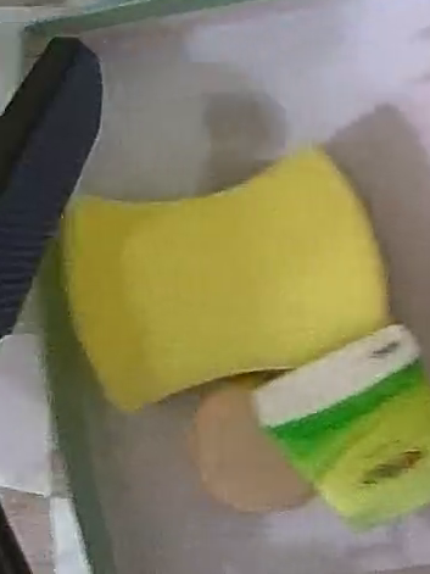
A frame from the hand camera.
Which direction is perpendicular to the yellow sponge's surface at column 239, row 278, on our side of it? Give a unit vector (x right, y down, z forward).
[-0.24, 0.04, -0.97]
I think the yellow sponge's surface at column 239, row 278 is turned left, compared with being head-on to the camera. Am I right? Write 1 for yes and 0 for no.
1
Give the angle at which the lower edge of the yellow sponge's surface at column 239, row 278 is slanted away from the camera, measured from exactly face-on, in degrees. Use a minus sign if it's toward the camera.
2
